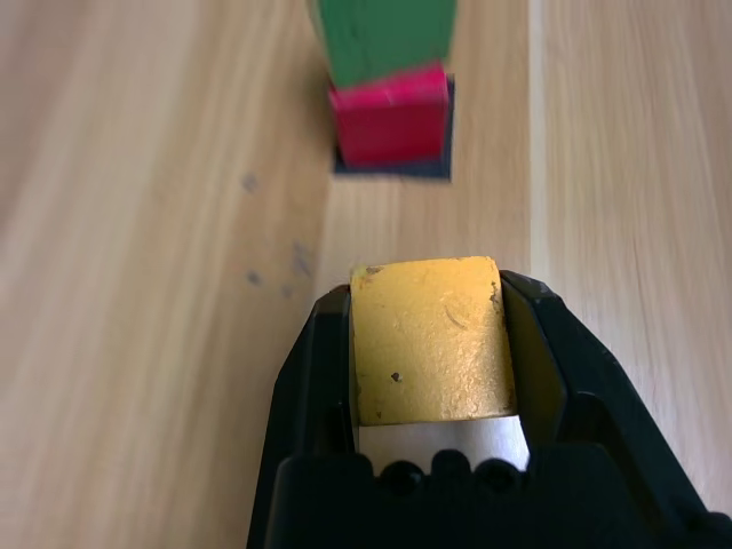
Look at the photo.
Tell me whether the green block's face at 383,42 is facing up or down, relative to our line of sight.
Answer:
down
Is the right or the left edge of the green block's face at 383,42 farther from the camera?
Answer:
right
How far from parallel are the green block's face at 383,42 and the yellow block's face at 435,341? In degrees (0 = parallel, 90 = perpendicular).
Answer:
85 degrees
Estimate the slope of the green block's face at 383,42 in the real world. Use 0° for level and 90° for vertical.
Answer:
83 degrees
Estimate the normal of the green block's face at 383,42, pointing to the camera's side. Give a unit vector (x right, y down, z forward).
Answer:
(0.24, 0.87, -0.42)
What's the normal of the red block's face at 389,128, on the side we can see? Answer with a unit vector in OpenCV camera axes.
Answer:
(0.05, 0.95, -0.32)
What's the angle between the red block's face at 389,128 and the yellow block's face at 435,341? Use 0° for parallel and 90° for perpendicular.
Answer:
90 degrees
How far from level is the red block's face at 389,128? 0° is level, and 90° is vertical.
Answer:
89 degrees
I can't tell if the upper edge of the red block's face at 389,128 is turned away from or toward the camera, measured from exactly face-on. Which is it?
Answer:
toward
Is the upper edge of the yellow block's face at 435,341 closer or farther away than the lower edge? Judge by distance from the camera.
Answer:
farther away
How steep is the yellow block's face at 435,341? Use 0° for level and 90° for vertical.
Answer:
4 degrees
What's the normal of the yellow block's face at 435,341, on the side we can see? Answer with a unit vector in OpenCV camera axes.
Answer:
(-0.12, -0.32, -0.94)
